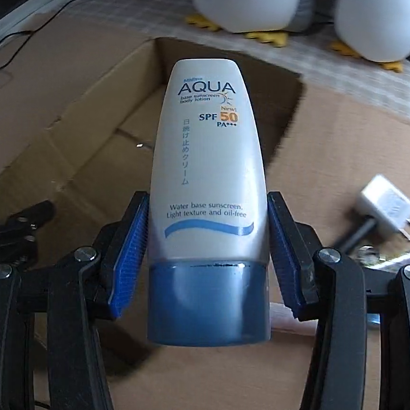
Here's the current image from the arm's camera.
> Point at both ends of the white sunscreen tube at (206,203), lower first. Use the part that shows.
(208,346) and (204,59)
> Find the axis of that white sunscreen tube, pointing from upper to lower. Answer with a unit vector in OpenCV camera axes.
[0.01, 0.95, -0.31]
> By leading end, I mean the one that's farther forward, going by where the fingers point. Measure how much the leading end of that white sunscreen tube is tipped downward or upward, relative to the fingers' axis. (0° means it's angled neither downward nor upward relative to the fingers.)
Upward by 41 degrees.
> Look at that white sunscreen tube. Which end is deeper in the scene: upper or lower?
The upper end.
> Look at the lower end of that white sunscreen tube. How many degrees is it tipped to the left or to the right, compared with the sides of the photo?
To the right by 1 degree.
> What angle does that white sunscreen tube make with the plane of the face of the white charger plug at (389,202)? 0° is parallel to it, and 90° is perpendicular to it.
7 degrees.
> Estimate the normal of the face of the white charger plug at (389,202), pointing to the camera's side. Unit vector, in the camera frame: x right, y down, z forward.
[-0.08, -0.43, -0.90]
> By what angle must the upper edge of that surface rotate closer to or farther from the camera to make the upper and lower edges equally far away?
Turn it closer to the camera by 29 degrees.
